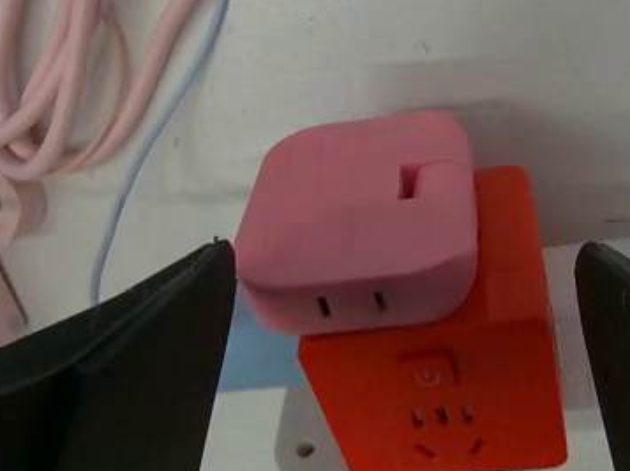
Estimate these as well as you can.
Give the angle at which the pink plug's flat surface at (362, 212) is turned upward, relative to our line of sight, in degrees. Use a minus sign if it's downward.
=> 49
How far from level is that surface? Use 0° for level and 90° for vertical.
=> 68 degrees.
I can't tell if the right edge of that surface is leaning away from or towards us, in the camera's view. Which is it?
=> Towards.
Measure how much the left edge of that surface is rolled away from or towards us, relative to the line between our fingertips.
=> 10 degrees away.
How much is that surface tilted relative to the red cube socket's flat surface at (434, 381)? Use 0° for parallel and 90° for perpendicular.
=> 84 degrees.
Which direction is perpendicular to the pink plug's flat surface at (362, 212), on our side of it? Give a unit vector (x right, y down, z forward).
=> (-0.26, -0.72, -0.64)
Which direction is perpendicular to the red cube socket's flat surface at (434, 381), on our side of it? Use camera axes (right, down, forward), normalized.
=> (-0.16, 0.61, -0.78)
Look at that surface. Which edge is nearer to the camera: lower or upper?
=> Upper.
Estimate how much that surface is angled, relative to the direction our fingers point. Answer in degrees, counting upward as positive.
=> 17
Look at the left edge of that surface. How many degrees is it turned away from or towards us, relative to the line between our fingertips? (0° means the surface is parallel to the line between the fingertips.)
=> 2 degrees away.
